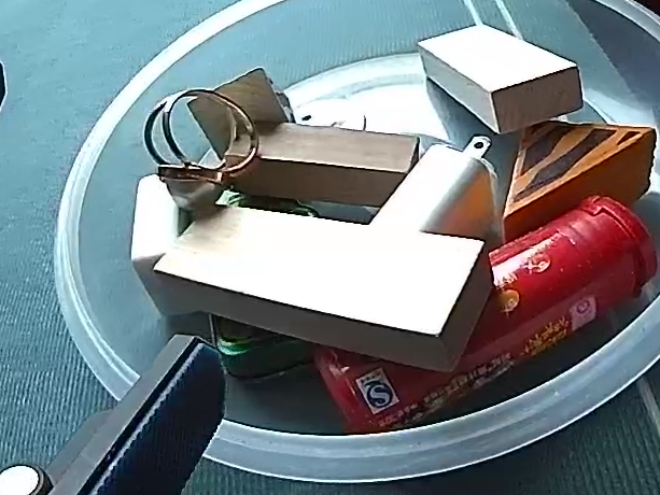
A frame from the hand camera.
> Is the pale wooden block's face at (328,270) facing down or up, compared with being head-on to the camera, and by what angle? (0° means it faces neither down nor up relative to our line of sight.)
46° up.
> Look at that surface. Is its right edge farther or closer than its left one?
Closer.
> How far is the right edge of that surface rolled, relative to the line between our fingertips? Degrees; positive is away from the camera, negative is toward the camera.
-9
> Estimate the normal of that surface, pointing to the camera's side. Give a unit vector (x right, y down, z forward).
x=-0.31, y=-0.70, z=-0.64
